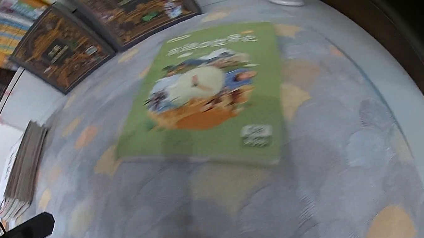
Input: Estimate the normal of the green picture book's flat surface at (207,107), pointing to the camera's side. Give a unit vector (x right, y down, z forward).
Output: (-0.34, -0.58, -0.74)
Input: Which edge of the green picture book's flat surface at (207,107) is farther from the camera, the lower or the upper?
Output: upper
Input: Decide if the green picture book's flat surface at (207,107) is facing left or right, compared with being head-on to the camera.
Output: left
